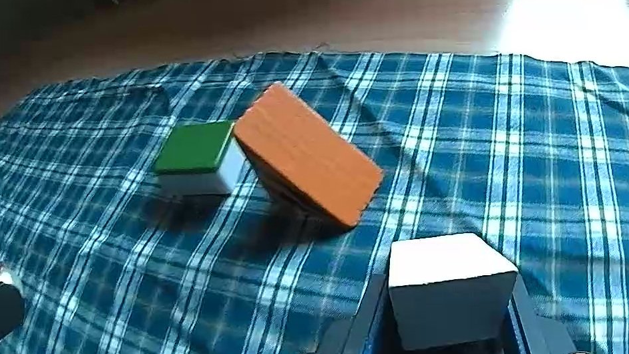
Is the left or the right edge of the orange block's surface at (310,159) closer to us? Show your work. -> Normal (right, down, forward): x=0.36, y=-0.28, z=-0.89
Result: left
